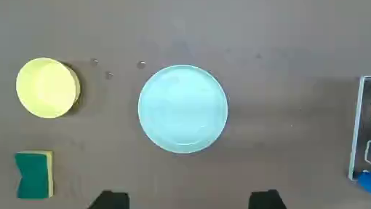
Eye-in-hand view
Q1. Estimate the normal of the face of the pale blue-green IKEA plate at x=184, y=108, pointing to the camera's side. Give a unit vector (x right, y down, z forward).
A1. x=-0.11, y=0.14, z=-0.98

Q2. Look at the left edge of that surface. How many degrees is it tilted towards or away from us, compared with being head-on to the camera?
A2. away from us by 7 degrees

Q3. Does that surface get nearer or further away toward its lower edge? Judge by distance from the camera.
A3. further away

